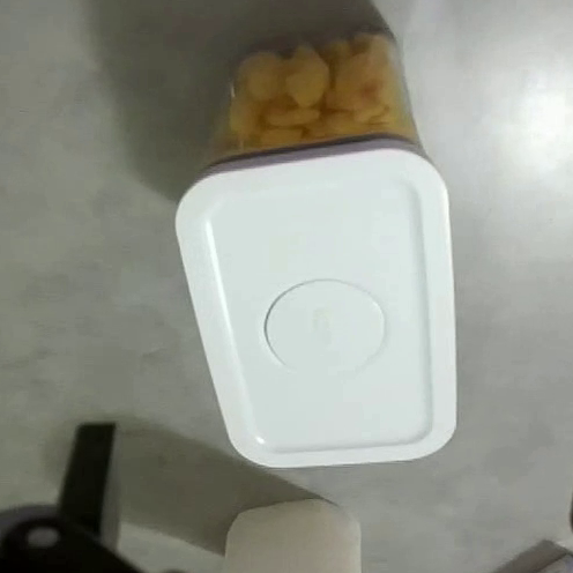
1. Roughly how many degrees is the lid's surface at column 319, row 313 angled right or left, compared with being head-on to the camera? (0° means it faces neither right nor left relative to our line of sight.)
2° right.
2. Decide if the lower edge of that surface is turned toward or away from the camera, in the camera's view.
Away from the camera.
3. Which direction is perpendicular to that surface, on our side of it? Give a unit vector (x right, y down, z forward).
x=0.00, y=0.56, z=-0.83
